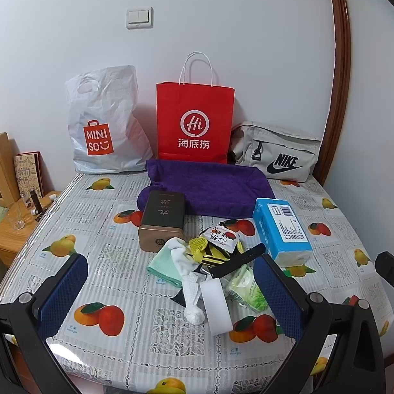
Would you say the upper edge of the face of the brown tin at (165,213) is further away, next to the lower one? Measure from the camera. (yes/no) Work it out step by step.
Normal (right, down, forward): x=0.11, y=-0.80, z=-0.59
Result: Yes
